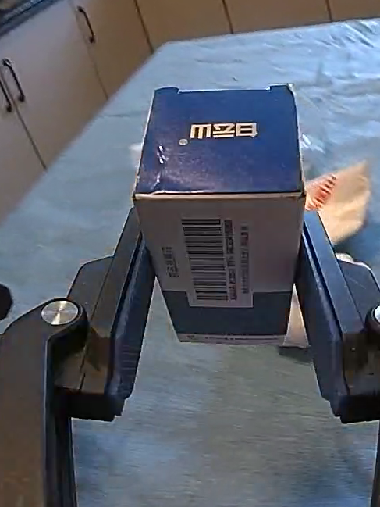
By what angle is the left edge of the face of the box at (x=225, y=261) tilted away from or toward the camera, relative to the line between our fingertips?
away by 2°
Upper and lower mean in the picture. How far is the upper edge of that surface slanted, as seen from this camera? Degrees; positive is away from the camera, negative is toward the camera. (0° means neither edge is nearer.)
-57
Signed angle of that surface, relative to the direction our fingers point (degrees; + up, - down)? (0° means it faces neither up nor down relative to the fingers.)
-22
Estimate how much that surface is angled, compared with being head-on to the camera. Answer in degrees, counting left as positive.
2
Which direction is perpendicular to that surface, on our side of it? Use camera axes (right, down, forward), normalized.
x=-0.07, y=0.83, z=-0.56
